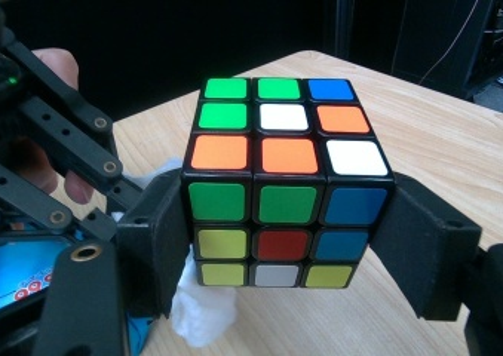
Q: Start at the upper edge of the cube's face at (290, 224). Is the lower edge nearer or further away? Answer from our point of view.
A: Further away
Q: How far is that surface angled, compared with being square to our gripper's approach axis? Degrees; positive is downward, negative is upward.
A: 23
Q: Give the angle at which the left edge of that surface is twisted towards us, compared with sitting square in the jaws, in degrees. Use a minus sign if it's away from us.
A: 0
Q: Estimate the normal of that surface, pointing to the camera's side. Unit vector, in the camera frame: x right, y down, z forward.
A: (0.01, 0.65, -0.76)
